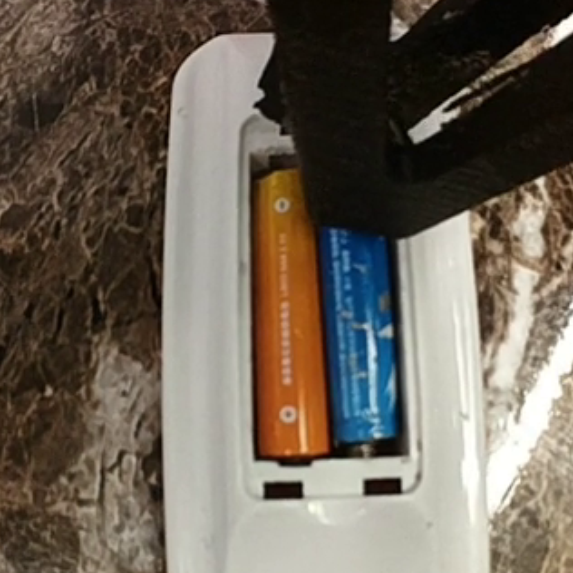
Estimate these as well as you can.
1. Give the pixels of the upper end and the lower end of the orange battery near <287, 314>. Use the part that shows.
<282, 169> and <293, 458>
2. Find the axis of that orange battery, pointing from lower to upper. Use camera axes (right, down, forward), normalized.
(-0.04, -0.97, 0.25)
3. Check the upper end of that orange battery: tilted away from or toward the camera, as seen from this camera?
Away
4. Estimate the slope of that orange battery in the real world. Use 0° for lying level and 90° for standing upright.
0°
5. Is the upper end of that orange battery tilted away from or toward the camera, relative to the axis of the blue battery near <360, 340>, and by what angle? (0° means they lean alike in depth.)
Away by 2°
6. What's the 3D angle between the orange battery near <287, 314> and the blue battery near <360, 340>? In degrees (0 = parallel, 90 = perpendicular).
2°
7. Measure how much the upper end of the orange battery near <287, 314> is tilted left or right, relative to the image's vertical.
Left by 2°
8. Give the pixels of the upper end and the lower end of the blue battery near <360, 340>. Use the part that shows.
<352, 226> and <367, 454>
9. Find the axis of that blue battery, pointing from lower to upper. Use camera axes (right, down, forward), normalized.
(-0.05, -0.97, 0.22)
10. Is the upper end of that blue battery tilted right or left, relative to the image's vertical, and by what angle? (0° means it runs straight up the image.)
Left by 4°
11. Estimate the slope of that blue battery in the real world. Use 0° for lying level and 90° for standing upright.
2°
